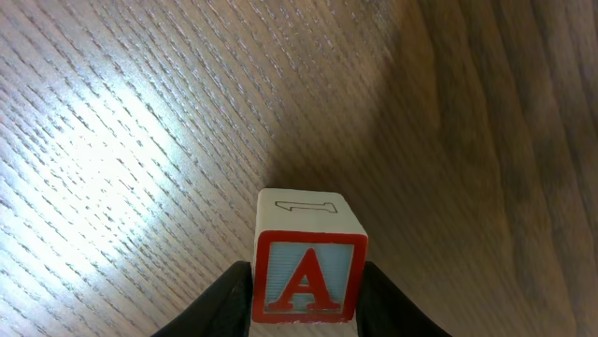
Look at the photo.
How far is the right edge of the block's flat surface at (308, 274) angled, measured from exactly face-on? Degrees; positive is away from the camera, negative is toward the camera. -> 8
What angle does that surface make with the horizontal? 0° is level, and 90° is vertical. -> 5 degrees
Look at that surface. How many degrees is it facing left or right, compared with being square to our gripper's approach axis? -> right by 6 degrees
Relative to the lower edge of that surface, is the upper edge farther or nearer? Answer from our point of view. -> nearer
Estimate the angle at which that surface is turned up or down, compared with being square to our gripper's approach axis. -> up by 14 degrees
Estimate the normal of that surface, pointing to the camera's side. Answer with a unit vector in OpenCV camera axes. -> [0.09, 0.21, -0.97]
